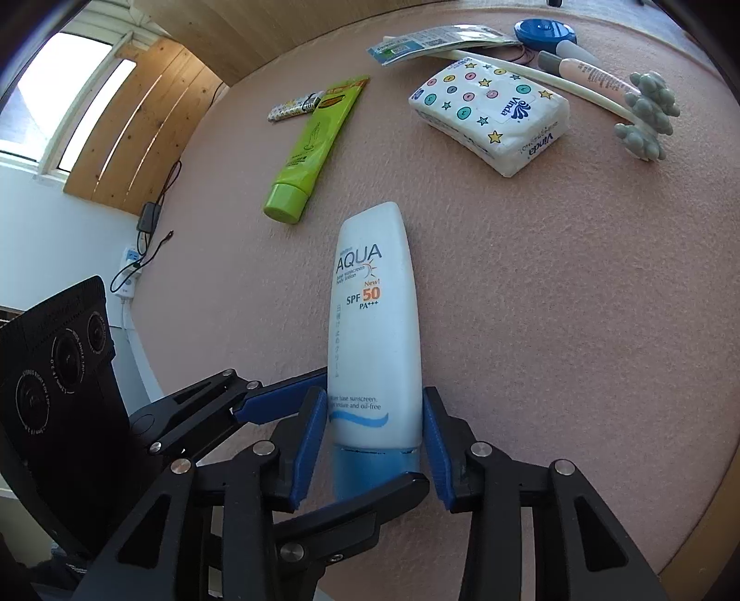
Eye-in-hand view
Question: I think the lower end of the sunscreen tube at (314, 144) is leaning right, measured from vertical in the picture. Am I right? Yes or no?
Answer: no

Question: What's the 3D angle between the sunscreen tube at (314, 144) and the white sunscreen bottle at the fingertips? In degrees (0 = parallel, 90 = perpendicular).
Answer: 18 degrees

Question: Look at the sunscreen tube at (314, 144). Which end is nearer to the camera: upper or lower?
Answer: the lower end

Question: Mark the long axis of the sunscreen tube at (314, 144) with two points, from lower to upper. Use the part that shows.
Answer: (279, 221) and (355, 72)

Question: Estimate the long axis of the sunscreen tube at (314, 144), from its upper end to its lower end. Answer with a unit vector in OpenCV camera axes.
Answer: x=-0.26, y=0.95, z=-0.18

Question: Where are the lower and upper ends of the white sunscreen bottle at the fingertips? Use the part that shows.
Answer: (378, 499) and (370, 201)

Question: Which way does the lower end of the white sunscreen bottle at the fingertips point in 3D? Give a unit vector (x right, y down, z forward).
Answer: x=0.02, y=0.95, z=-0.32

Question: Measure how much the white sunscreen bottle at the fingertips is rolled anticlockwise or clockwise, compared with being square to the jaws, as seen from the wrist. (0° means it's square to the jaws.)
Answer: anticlockwise by 2 degrees

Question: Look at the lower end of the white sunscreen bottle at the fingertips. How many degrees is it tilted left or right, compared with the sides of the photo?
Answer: right by 2 degrees

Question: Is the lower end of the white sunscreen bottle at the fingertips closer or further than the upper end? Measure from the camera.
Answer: closer

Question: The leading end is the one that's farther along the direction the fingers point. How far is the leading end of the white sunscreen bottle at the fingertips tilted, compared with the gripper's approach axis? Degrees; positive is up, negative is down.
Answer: 61

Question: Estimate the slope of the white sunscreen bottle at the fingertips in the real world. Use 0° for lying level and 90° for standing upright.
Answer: 4 degrees

